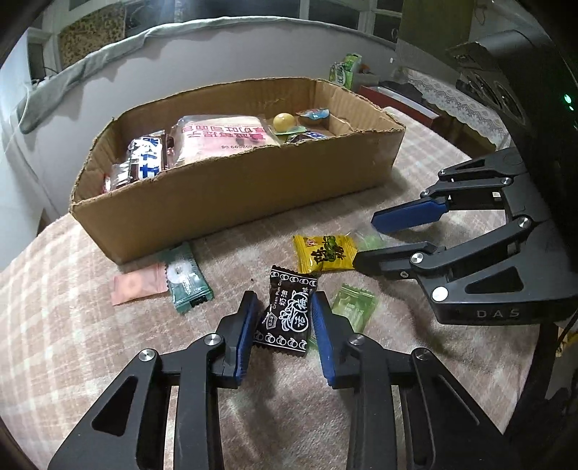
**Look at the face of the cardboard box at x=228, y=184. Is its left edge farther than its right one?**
No

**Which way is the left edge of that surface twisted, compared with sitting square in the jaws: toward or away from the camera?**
Toward

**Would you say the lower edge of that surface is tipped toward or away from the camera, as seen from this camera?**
Away

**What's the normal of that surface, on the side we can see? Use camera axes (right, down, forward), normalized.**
[0.40, 0.79, -0.47]

